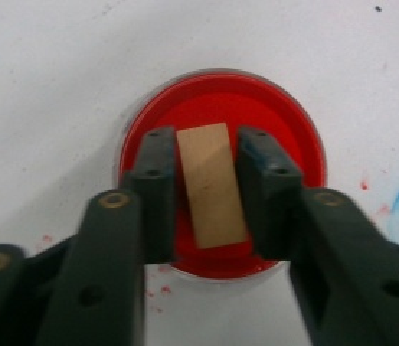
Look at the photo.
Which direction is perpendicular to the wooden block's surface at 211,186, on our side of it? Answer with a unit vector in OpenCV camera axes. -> (0.03, -0.01, -1.00)
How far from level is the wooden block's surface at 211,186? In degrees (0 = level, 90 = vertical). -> 3°
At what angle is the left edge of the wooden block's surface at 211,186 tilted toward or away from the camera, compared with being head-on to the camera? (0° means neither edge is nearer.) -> toward the camera by 4°
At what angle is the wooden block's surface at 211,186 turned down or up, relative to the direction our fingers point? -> up by 18°
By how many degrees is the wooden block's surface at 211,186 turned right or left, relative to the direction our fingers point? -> 0°
